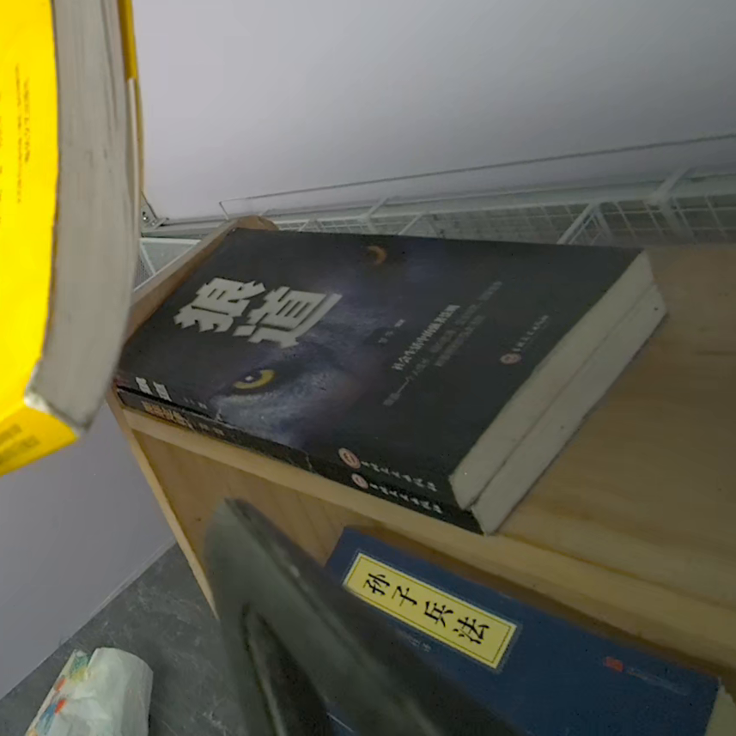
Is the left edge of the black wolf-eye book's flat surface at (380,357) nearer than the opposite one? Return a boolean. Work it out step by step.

Normal (right, down, forward): x=-0.29, y=-0.78, z=-0.56
Result: false

